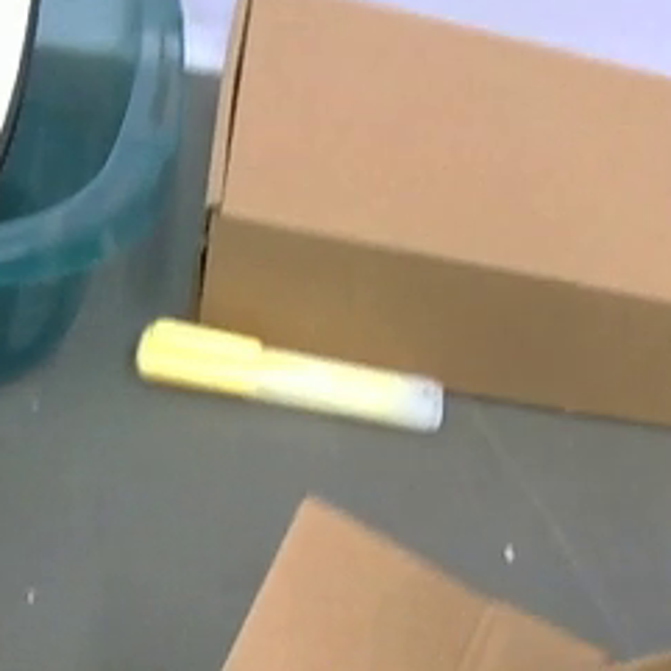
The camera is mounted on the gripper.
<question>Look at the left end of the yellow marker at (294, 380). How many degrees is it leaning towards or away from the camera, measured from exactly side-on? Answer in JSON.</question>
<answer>{"direction": "towards", "degrees": 4}</answer>
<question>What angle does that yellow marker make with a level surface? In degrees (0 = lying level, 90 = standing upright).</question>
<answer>2 deg</answer>
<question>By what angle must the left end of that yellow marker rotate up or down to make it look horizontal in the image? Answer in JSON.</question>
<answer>{"turn": "down", "degrees": 12}</answer>
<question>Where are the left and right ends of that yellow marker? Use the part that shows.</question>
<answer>(138, 347) and (443, 412)</answer>
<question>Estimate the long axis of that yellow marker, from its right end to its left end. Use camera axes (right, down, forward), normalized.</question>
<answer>(-0.97, -0.21, -0.09)</answer>
